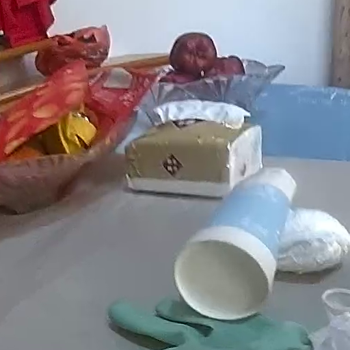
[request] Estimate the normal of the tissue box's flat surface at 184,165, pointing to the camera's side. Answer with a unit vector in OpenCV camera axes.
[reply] (-0.50, 0.19, -0.85)
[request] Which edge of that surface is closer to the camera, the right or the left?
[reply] the right edge
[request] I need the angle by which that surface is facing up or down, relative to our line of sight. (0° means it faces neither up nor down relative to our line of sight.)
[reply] down by 11°
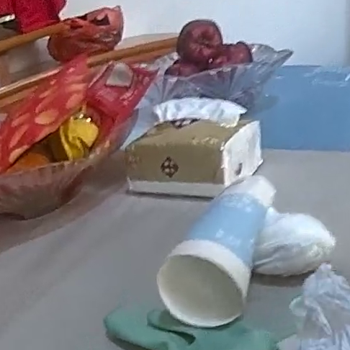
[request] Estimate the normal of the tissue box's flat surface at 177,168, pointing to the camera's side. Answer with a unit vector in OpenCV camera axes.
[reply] (-0.53, 0.26, -0.81)
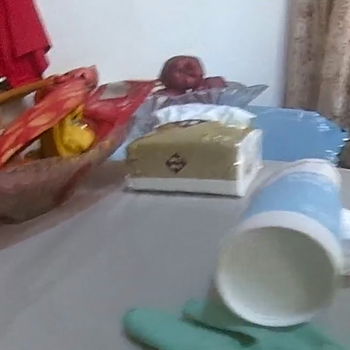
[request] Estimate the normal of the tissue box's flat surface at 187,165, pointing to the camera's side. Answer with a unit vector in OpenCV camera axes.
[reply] (-0.43, 0.19, -0.88)
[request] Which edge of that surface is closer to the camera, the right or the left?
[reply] the right edge
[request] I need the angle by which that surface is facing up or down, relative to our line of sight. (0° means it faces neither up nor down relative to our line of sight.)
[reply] down by 10°
